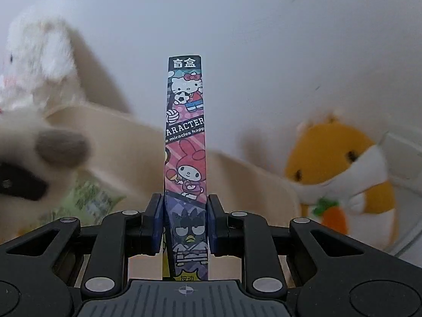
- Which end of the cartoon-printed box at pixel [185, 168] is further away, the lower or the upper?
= The upper end
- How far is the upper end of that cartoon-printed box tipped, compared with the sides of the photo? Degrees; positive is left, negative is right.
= 1
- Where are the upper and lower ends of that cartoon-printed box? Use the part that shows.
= [183, 55] and [187, 281]
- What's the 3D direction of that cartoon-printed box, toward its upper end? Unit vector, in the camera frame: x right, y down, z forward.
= (-0.05, -0.95, 0.31)
